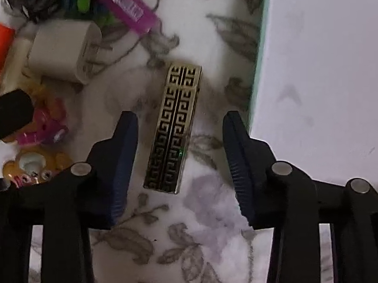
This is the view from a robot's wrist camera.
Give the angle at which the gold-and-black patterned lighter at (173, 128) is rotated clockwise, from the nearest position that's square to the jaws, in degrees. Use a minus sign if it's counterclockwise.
15
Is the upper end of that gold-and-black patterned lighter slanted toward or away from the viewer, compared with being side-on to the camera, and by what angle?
away by 3°
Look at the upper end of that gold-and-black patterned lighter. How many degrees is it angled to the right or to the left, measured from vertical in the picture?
right by 13°
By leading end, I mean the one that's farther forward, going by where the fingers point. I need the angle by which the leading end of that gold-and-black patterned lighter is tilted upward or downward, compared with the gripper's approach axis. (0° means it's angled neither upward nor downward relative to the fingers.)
up by 56°
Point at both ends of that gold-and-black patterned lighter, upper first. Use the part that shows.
(188, 64) and (158, 191)
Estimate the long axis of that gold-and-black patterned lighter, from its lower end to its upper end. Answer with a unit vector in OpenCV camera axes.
x=0.21, y=-0.98, z=0.01
